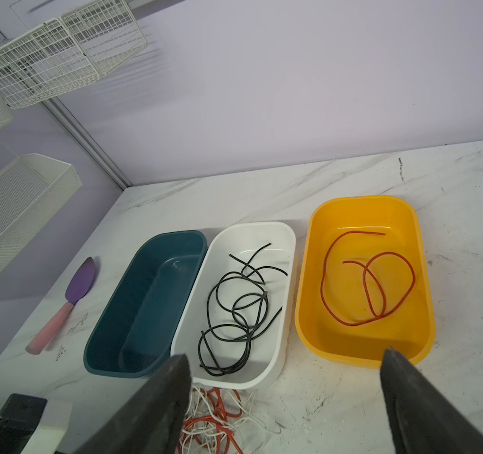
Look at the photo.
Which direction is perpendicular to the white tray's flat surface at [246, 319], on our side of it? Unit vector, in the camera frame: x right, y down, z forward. (-0.39, -0.62, -0.67)
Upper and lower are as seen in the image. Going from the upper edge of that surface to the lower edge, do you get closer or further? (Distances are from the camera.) closer
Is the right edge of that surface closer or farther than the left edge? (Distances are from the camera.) closer
